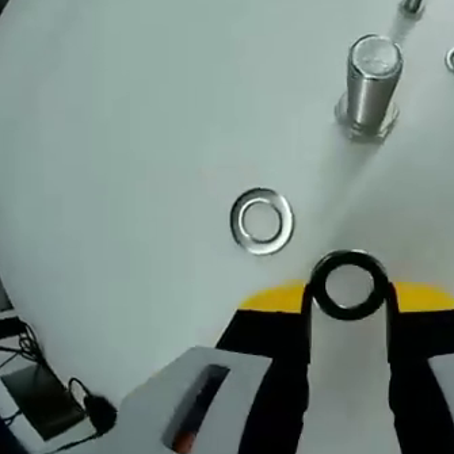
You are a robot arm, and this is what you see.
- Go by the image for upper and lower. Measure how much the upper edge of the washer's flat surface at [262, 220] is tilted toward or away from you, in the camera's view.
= 3 degrees toward
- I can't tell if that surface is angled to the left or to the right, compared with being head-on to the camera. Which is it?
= left
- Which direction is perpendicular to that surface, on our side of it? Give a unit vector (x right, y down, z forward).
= [-0.41, 0.07, -0.91]
